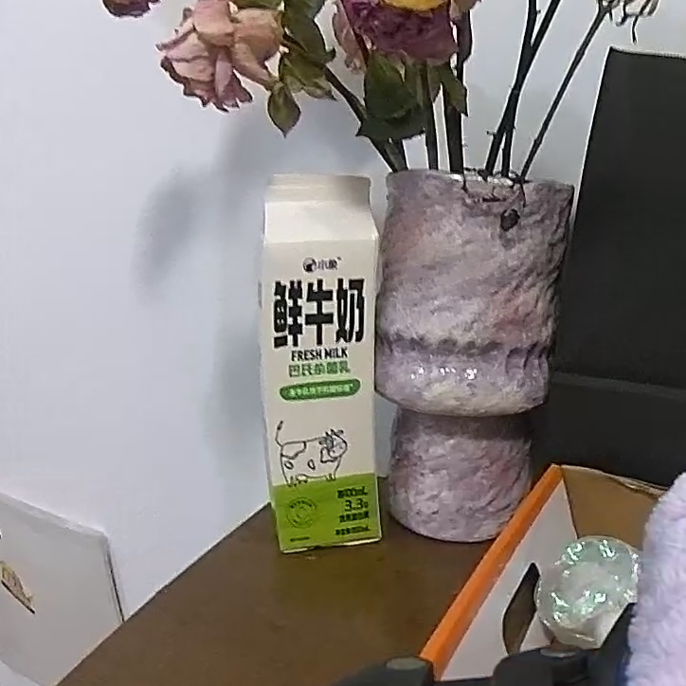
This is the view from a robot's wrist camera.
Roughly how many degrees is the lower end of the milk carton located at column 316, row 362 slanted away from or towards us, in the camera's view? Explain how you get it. Ends: lower column 323, row 548; upper column 328, row 175
Axis, upper to lower (right, down, forward): [-0.02, 0.99, 0.17]
Result: Away from us by 12 degrees
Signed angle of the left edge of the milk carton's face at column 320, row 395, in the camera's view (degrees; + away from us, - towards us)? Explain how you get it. Normal (right, down, forward): [0.14, 0.19, -0.97]
Result: -7
